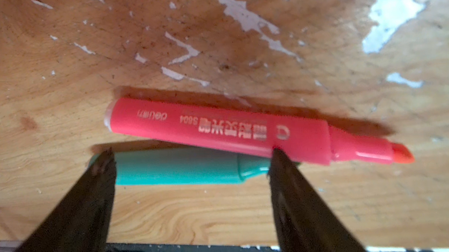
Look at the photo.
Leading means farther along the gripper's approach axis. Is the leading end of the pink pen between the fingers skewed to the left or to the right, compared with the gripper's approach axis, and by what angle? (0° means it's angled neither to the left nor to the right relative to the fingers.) 73 degrees left
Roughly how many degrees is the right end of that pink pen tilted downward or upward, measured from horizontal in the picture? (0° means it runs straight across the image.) 8 degrees down
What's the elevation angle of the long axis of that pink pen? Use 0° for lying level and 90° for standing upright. 1 degree
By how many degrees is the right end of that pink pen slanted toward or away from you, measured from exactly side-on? 7 degrees toward
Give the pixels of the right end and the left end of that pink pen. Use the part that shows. column 413, row 156 and column 105, row 113
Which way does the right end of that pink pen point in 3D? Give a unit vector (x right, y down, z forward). (0.98, 0.10, -0.16)
